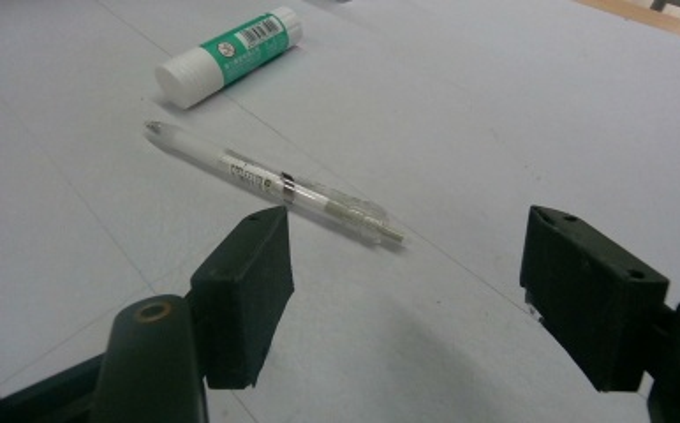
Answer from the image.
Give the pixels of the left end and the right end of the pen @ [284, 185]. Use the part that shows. [143, 129] and [406, 234]
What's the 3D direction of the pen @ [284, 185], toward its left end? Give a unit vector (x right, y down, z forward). [-0.88, -0.35, 0.32]
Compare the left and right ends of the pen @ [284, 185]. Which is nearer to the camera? right
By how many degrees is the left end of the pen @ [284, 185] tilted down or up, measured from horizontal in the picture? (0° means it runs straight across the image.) 22 degrees up
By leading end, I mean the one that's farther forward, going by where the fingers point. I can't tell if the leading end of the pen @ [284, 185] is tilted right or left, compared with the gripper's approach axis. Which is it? left
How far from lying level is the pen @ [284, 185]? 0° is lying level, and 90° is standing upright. 0 degrees
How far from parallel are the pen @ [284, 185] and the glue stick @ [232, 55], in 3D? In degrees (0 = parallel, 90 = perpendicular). 81 degrees
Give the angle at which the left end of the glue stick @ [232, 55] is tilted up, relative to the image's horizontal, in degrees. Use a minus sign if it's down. -27
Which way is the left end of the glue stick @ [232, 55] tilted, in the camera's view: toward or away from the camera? toward
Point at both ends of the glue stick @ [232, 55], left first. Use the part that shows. [162, 90] and [300, 21]
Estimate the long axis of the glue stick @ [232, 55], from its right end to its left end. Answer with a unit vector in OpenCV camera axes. [-0.61, 0.61, -0.50]
